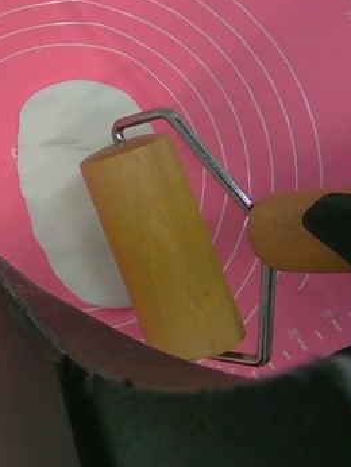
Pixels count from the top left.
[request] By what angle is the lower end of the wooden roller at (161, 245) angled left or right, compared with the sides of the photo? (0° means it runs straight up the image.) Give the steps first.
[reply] Ends: lower (205, 357); upper (120, 143)
Result: 22 deg right.
